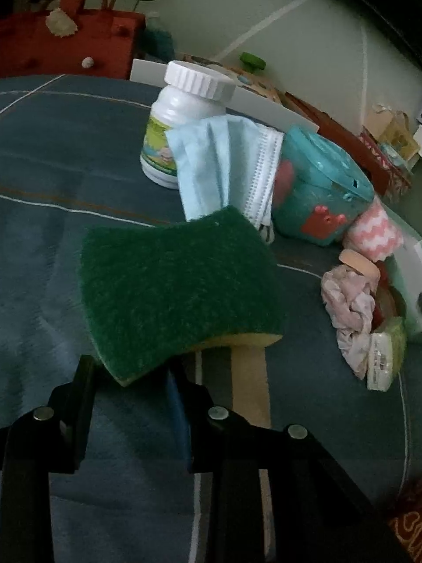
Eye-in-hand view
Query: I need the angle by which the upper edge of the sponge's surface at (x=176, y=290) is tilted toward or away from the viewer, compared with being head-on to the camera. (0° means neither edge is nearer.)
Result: away by 26 deg
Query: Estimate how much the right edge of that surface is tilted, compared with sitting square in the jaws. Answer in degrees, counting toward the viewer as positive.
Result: -2
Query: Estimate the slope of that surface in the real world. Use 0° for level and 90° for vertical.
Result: 8 deg
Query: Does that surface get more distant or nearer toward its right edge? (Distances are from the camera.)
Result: more distant
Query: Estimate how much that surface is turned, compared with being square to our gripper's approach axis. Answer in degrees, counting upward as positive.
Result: 40
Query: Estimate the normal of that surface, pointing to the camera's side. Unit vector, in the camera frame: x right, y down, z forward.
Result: (0.32, -0.45, -0.83)
